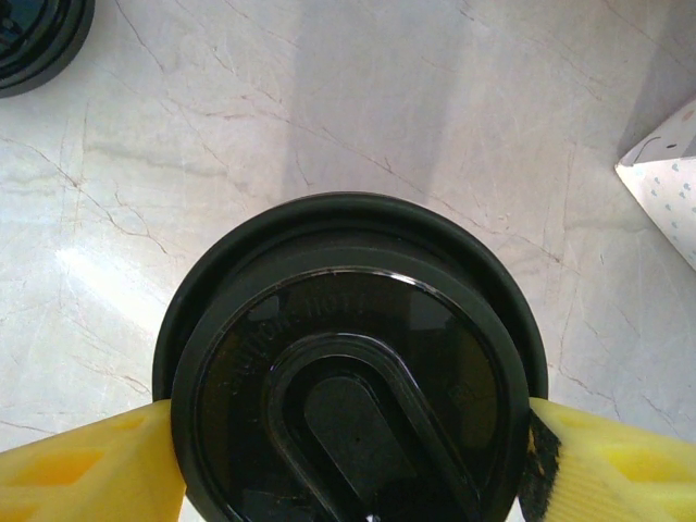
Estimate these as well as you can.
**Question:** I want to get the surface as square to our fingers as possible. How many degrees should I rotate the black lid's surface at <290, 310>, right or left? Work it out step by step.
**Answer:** Normal (right, down, forward): (0.01, 0.13, -0.99)
Fingers: (-0.01, -0.44, 0.90)
Result: turn it 1 degree left

